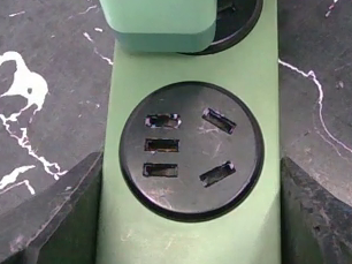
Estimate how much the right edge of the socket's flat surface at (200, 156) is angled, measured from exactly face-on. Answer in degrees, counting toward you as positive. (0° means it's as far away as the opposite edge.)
0
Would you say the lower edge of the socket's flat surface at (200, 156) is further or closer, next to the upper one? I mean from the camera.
closer
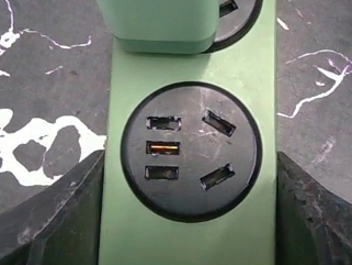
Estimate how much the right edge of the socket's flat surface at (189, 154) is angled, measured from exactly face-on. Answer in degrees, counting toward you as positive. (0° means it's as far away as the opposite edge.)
0
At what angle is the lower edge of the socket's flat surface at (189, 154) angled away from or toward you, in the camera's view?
3 deg toward me
